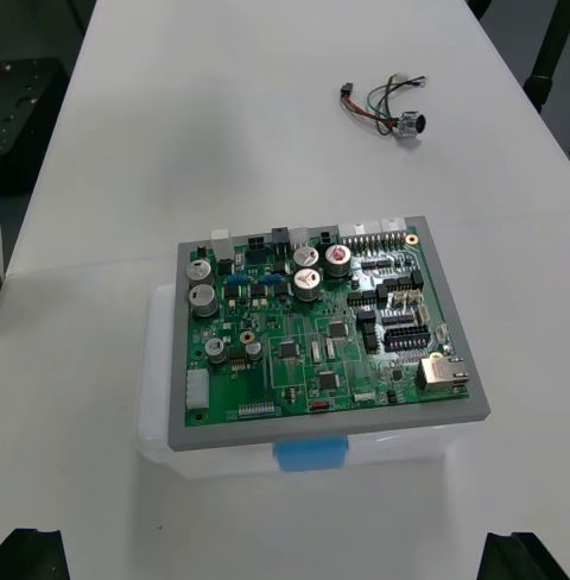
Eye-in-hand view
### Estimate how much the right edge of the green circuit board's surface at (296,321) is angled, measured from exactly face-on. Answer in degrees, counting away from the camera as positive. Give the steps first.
Normal (right, down, forward): (-0.08, -0.58, -0.81)
Result: -4

